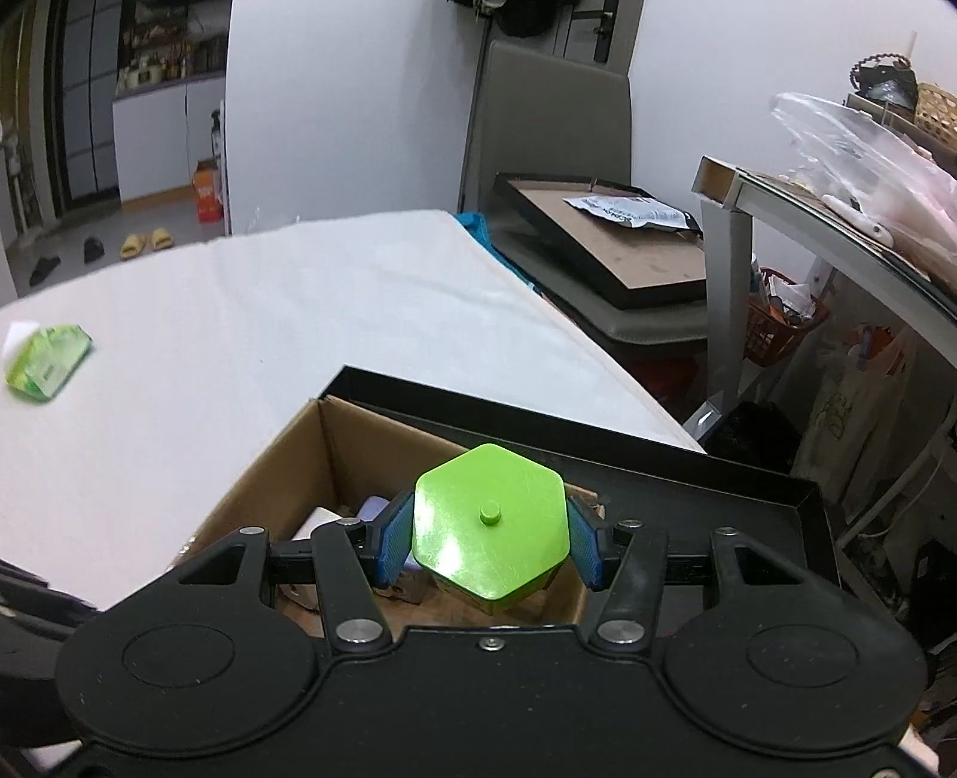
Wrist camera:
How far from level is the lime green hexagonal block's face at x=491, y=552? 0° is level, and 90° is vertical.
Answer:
12°
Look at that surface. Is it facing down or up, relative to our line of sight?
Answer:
up
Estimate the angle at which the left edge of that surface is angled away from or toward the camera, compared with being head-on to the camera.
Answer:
0°
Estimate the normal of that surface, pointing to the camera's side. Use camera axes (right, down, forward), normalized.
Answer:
(-0.03, -0.65, -0.76)
